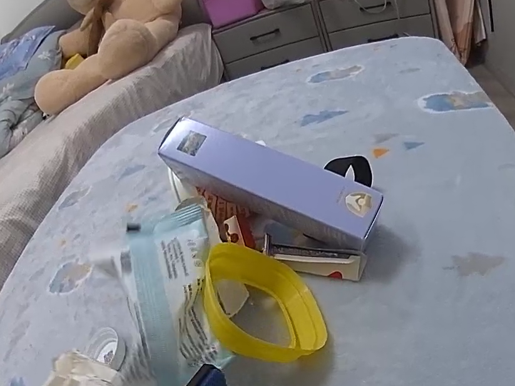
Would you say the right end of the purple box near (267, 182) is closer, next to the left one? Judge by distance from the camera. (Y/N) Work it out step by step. Ends: right (372, 230); left (164, 135)
Axis, left to right (right, down, forward): [0.85, 0.40, -0.35]
Result: Y
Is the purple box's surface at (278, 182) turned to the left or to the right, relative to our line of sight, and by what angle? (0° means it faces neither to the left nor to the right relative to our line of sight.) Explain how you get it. Normal (right, down, forward): [-0.20, -0.38, -0.90]
Result: Left by 9°.
